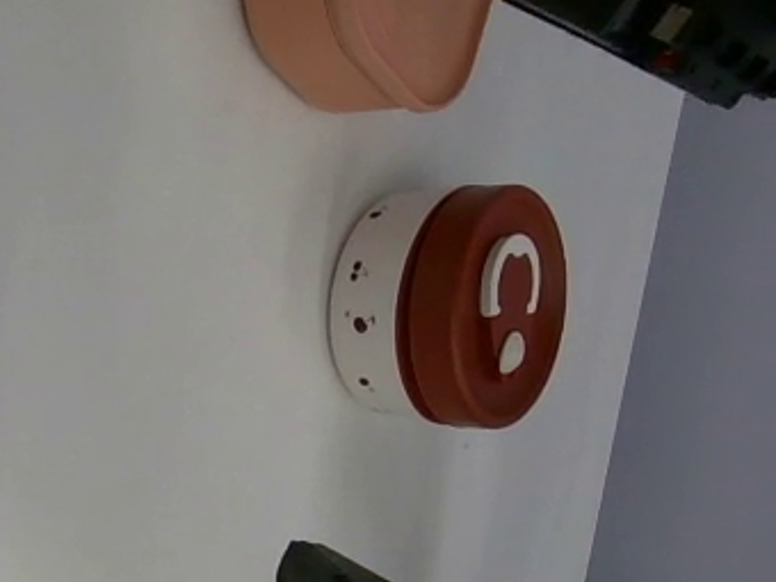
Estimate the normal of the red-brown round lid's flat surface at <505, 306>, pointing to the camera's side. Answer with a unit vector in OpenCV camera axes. [0.83, 0.00, -0.56]
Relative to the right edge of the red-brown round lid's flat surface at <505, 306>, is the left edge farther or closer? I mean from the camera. Closer.
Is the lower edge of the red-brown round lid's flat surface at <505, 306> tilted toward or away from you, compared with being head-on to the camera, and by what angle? Away by 3 degrees.
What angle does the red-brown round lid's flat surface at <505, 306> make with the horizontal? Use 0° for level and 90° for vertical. 4 degrees.
